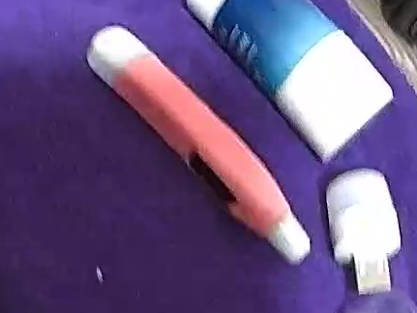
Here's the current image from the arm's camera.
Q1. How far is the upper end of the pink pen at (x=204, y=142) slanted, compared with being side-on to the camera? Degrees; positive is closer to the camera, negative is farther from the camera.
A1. -7

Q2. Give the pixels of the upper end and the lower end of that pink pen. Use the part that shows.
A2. (x=95, y=35) and (x=304, y=257)

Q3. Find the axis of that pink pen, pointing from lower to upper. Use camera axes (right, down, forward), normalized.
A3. [-0.69, -0.72, 0.10]

